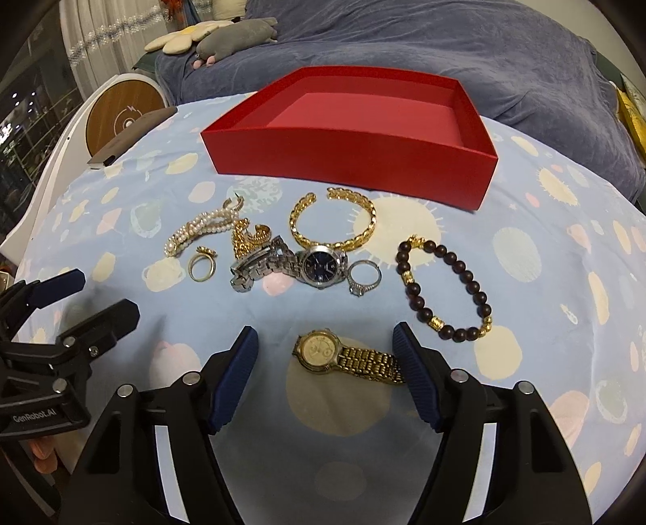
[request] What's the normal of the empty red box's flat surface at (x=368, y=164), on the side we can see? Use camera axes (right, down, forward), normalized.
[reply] x=-0.32, y=0.80, z=-0.50
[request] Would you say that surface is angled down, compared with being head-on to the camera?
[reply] Yes
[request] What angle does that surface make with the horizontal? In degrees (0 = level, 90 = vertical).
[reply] 90 degrees
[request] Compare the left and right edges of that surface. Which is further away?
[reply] Left
